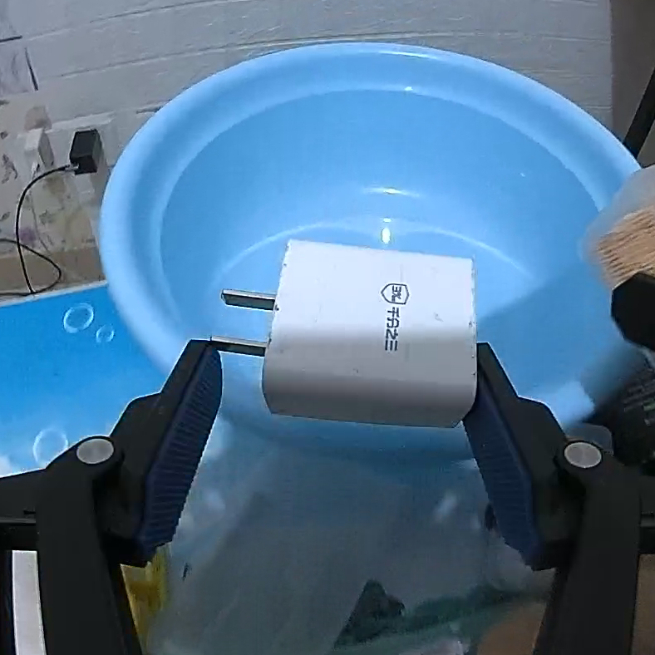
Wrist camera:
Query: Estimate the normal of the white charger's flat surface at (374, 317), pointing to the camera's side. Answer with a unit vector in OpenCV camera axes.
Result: x=0.02, y=-0.41, z=-0.91
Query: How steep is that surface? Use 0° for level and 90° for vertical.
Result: 9°
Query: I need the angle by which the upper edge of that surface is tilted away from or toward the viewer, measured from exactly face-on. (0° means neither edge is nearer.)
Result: 25° away
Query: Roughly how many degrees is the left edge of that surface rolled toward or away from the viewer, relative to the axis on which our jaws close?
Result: 1° toward
